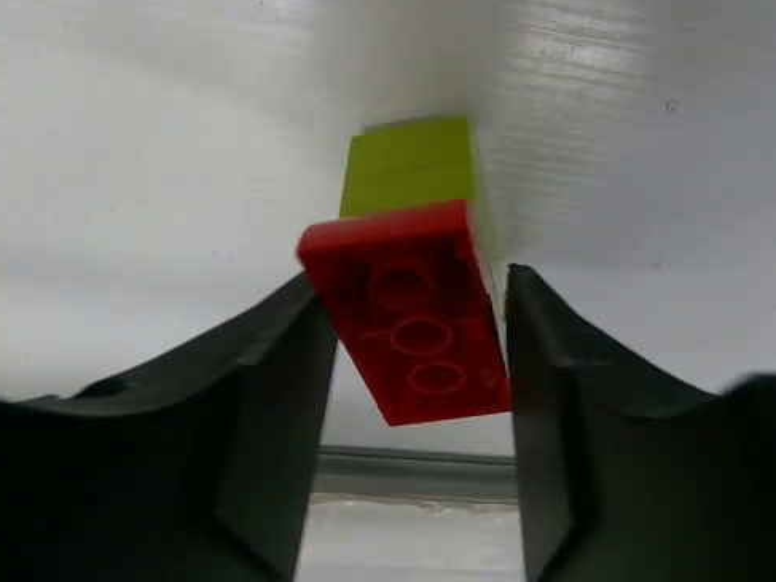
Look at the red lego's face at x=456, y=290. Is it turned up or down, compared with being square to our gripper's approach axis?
Up
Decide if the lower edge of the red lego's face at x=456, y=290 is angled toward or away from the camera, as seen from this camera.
Away
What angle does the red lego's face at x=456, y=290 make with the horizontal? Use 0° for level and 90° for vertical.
4°
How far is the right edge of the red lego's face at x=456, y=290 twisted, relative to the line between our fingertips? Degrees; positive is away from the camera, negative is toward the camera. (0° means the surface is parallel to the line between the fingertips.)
2
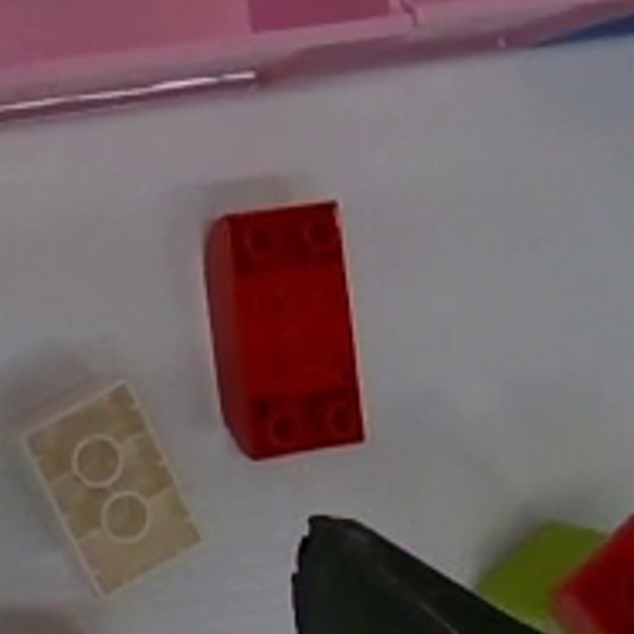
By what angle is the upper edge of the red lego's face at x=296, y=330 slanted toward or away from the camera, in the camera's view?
0°
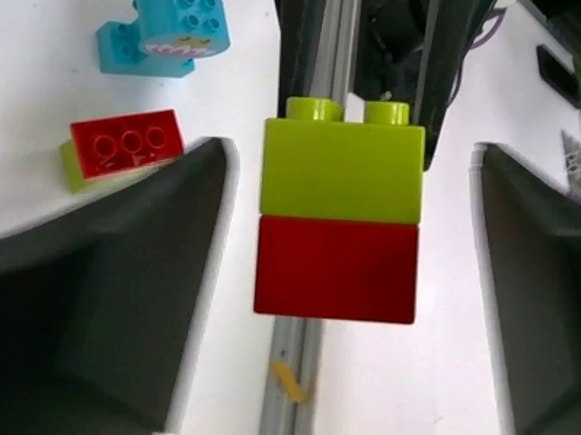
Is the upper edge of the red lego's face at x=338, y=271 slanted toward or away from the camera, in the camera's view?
Toward
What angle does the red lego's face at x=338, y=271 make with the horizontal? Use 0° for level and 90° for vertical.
54°
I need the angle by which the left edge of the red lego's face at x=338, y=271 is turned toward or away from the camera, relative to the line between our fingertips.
Away by 2°
